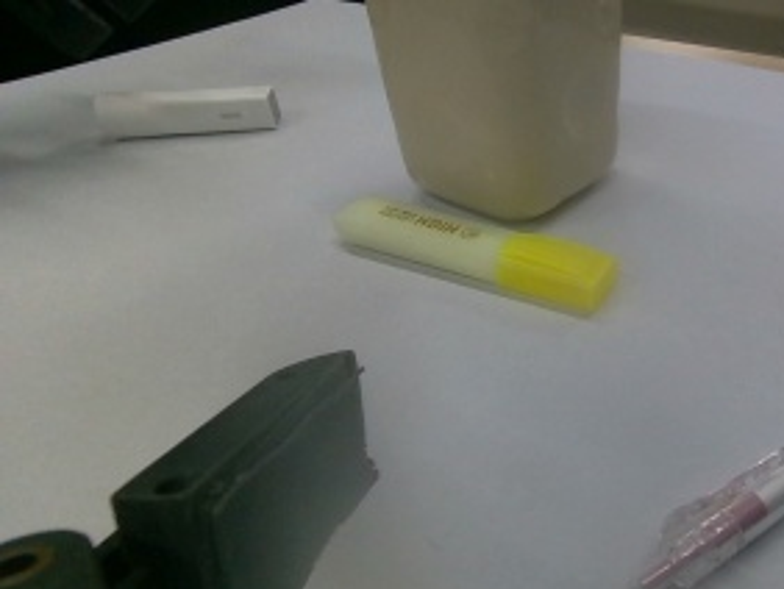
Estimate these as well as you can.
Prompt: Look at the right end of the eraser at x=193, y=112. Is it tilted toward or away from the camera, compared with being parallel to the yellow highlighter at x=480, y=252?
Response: away

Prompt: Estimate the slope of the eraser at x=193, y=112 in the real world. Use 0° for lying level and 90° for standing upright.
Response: 1°

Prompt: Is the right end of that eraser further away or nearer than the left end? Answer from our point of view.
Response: nearer

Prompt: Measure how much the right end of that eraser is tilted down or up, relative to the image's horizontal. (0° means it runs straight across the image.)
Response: 3° up

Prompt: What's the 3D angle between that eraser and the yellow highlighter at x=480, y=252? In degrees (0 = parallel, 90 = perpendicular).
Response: 33°

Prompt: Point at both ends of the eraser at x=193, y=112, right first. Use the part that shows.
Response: x=278, y=107 and x=96, y=116

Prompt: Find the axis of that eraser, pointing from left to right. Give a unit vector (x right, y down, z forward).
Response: [0.98, -0.09, -0.19]

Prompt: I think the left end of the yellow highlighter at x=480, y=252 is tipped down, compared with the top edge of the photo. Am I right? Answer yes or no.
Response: no

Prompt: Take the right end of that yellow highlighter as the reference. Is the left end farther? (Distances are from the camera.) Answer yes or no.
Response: yes

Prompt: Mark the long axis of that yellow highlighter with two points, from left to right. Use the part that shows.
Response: x=336, y=213 and x=612, y=287

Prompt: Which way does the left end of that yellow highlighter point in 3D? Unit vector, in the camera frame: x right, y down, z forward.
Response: [-0.76, -0.25, 0.60]

